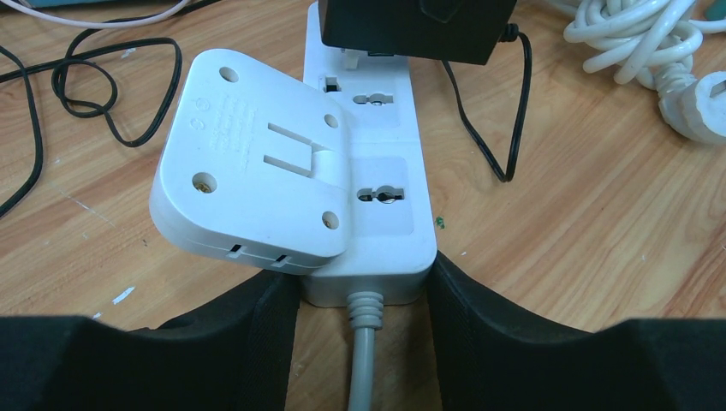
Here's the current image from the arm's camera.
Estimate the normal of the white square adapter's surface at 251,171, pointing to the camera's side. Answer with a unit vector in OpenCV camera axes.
[0.59, -0.45, -0.67]

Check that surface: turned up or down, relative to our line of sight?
up

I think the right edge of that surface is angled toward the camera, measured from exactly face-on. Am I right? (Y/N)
N

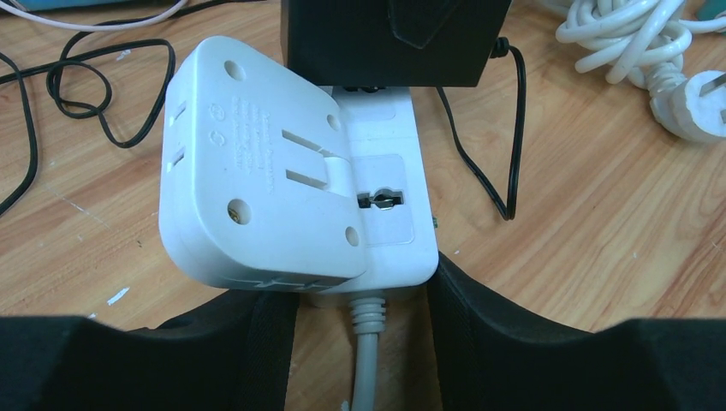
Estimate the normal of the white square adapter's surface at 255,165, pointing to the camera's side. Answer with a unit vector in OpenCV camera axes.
[0.74, -0.39, -0.55]

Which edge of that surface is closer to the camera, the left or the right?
the left edge

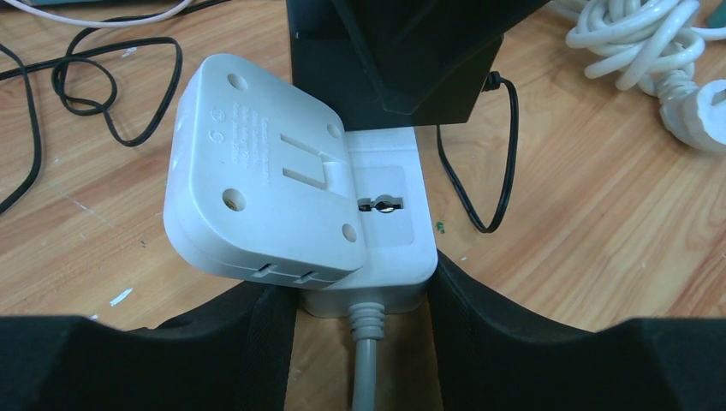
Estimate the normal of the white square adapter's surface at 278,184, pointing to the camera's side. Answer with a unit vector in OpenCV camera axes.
[0.66, -0.49, -0.57]

